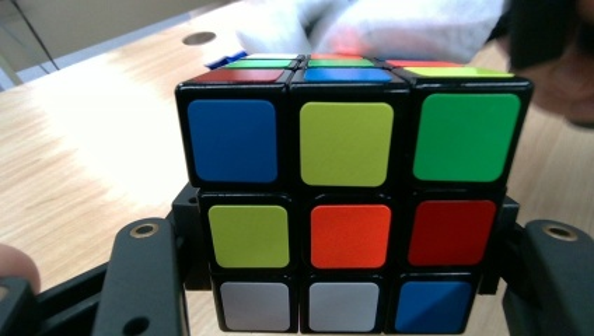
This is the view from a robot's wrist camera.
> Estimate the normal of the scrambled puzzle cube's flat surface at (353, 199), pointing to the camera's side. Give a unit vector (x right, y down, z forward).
(-0.05, 0.37, -0.93)
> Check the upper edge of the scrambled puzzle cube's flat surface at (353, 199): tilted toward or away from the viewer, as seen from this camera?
Toward.
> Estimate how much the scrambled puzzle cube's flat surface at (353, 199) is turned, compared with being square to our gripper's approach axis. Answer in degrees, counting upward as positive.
-4
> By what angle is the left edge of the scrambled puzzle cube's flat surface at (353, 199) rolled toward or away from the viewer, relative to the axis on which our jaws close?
Away by 3°.
